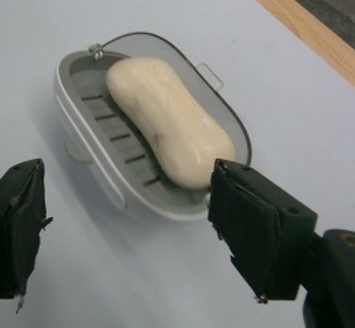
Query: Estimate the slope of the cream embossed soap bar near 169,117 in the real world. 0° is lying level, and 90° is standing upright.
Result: 1 degree.
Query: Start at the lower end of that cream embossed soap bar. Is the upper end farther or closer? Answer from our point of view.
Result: Farther.
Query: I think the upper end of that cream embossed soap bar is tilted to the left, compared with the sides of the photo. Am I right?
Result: Yes.
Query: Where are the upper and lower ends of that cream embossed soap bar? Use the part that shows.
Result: 121,57 and 217,178
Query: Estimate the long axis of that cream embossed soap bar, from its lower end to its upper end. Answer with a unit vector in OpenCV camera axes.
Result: x=-0.58, y=-0.80, z=0.17
